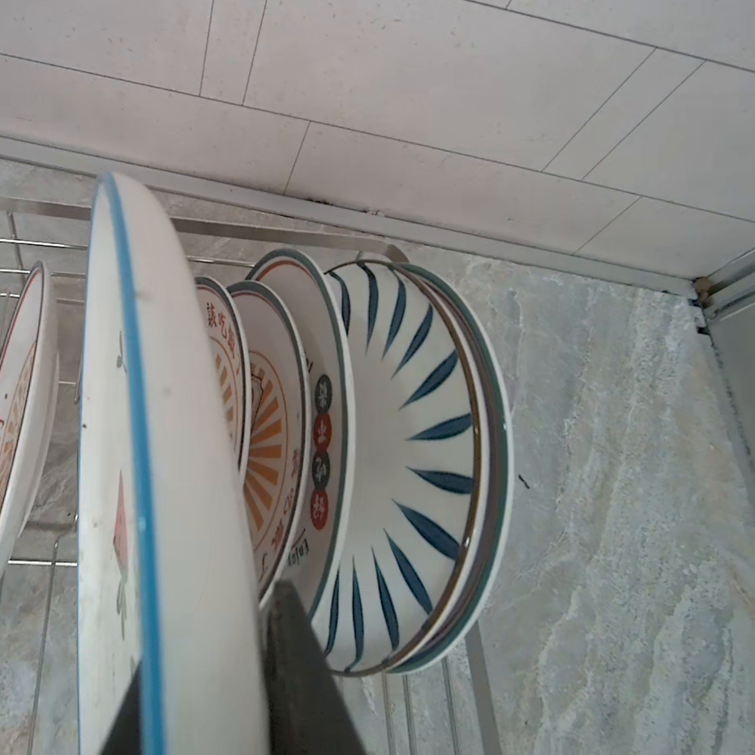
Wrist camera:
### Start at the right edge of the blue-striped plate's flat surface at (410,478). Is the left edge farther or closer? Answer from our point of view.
farther

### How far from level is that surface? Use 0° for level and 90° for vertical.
73°

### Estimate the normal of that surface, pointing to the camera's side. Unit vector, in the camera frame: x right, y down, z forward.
[-0.76, -0.18, -0.63]

